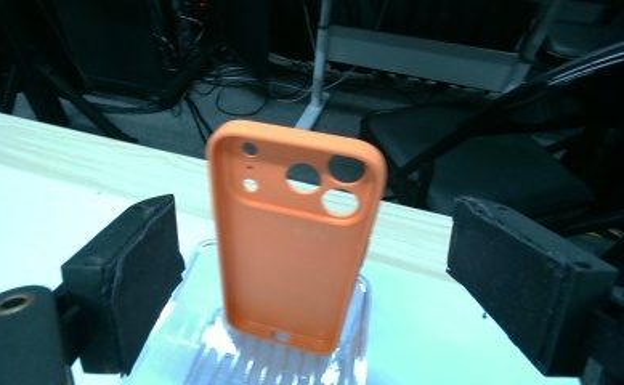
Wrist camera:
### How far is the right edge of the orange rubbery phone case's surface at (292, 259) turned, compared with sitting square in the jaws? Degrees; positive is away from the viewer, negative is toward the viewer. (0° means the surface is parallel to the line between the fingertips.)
-15

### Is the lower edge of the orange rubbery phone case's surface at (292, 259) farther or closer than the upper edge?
Farther

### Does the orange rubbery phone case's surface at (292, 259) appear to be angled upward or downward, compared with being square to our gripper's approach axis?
Down

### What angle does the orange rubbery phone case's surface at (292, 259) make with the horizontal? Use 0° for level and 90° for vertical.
84 deg

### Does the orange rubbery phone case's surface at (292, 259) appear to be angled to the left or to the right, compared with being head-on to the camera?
Left

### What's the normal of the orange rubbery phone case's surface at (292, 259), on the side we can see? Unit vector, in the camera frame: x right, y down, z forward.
x=-0.20, y=0.59, z=-0.78

